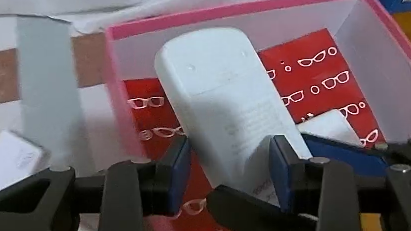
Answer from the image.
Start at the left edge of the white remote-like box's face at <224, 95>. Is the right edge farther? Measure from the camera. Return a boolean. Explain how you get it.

Normal (right, down, forward): (0.31, -0.26, -0.91)
Result: true

